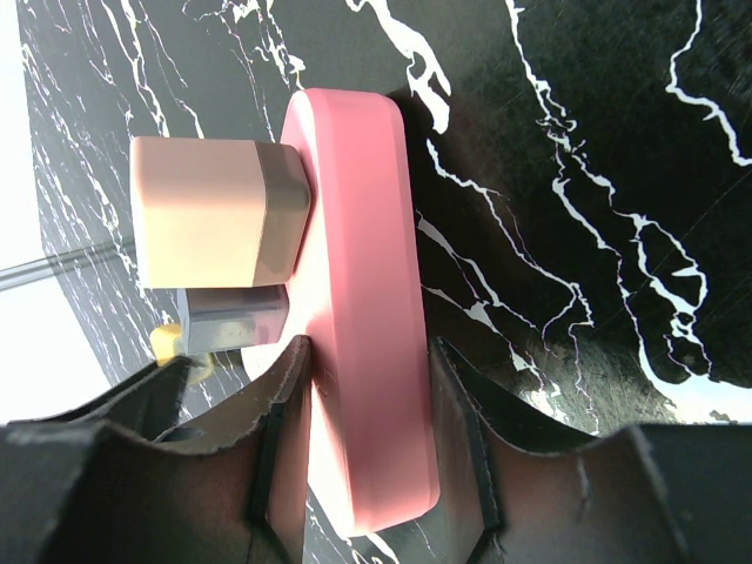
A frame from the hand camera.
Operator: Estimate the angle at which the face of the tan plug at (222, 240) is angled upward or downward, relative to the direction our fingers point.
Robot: 2 degrees down
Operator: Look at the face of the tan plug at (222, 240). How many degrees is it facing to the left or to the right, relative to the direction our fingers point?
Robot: 18 degrees right
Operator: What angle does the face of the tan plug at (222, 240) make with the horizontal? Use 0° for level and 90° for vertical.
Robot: 66 degrees
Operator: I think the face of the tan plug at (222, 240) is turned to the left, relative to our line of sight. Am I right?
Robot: no
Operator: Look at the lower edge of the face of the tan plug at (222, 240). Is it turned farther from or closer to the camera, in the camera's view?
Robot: farther
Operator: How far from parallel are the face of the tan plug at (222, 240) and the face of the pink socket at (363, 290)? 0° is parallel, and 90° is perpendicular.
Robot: 50 degrees
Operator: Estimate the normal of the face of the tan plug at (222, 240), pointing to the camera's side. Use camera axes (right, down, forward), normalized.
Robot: [0.31, 0.74, -0.60]
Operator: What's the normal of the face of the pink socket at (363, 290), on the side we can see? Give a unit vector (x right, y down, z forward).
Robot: [0.25, -0.02, -0.97]
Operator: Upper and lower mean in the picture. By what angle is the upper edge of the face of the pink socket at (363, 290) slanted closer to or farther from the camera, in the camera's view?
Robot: 0 degrees
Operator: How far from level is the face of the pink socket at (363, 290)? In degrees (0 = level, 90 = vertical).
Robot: 65 degrees
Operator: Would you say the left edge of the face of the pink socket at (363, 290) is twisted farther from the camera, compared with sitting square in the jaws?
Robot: no
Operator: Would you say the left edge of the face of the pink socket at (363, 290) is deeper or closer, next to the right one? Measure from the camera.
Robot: closer
